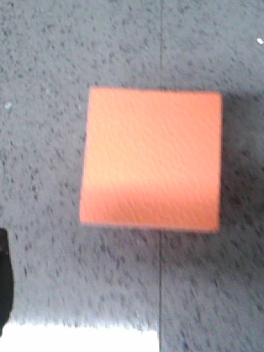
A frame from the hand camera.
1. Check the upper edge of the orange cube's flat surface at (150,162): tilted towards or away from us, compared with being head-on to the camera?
Away.
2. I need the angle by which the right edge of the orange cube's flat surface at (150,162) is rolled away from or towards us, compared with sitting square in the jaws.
3° towards.
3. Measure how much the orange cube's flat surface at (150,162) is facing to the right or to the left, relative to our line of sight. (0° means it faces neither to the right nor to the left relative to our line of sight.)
3° left.
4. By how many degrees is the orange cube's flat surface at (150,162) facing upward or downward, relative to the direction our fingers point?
35° up.
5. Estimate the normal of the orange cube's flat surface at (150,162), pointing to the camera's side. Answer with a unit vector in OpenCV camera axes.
[-0.09, -0.16, -0.98]
